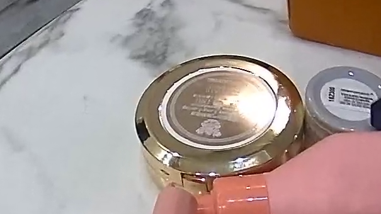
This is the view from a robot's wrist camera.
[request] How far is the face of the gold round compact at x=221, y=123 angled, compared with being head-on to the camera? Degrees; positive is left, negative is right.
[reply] 6
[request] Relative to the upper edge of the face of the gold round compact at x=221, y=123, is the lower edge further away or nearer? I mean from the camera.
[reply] nearer
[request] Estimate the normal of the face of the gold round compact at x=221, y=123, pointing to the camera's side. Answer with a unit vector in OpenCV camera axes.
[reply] x=-0.14, y=-0.70, z=-0.70
